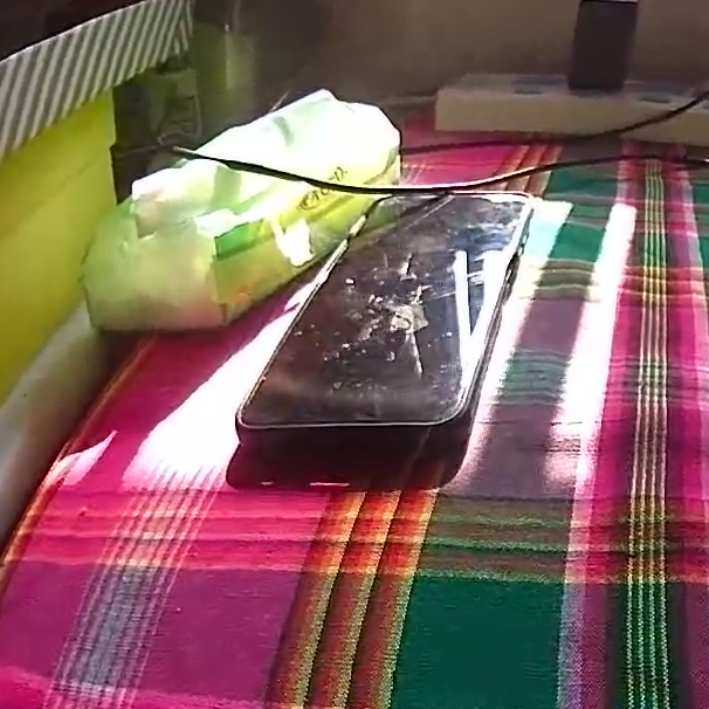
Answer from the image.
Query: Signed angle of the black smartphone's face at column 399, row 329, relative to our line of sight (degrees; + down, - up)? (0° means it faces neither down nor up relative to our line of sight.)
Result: -58
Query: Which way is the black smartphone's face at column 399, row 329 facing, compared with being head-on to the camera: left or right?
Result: left
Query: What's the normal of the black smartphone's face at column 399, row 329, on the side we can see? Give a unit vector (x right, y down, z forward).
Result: (-0.17, -0.83, -0.54)
